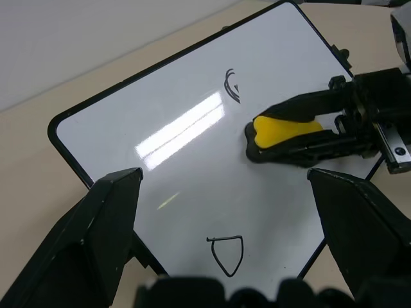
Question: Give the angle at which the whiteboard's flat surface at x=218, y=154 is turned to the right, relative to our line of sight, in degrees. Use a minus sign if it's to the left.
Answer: 24

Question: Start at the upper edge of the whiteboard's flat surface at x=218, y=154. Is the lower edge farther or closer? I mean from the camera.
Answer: Closer

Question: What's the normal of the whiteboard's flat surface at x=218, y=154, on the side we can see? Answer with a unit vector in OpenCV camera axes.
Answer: (0.34, -0.27, -0.90)

